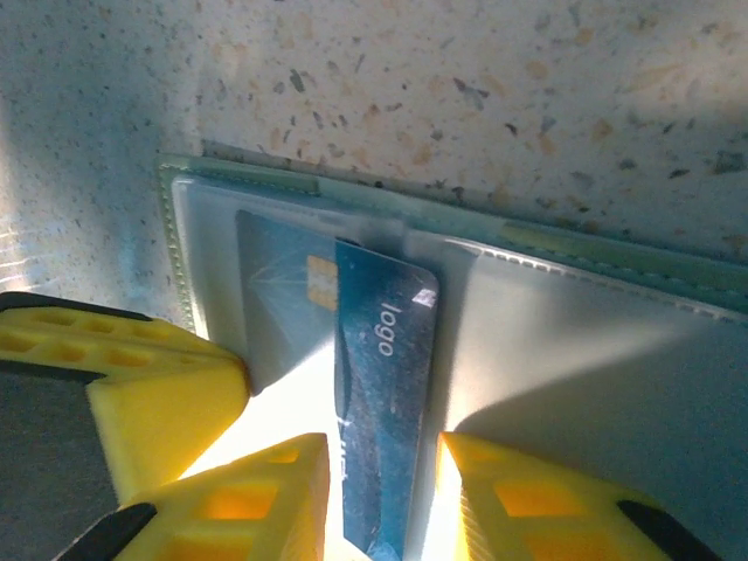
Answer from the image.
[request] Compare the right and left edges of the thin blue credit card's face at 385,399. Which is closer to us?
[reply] the right edge
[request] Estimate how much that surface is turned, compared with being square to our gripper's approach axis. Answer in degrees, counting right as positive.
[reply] -32
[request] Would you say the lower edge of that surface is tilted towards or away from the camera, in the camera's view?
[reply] away from the camera
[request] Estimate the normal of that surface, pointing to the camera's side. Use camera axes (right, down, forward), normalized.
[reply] [-0.53, 0.35, -0.77]
